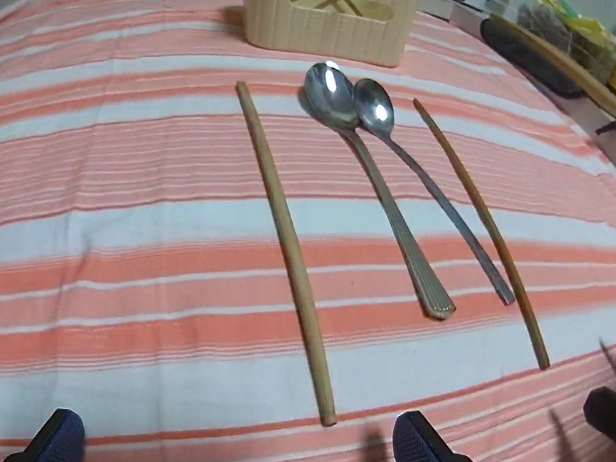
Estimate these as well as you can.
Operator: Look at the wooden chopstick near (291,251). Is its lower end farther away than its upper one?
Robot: no
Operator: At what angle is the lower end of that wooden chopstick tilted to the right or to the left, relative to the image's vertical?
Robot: 15 degrees right
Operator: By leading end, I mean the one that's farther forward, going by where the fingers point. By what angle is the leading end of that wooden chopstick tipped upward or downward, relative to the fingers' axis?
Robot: 44 degrees up
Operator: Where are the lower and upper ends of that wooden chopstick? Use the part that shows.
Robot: (331,425) and (241,81)
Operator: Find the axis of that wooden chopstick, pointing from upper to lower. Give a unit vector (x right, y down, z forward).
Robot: x=0.23, y=0.74, z=-0.63
